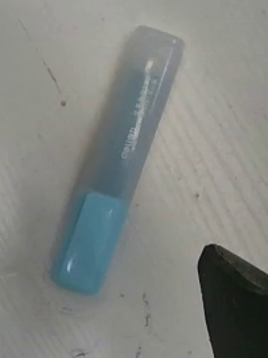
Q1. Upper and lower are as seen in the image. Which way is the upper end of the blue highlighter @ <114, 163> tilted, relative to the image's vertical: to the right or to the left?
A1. Right

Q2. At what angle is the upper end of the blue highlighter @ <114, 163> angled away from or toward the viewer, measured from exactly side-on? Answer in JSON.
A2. {"direction": "away", "degrees": 1}

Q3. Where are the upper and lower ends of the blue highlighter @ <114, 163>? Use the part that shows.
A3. <156, 30> and <73, 290>

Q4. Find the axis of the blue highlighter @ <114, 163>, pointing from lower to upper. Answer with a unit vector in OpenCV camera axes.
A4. [0.31, -0.95, 0.01]

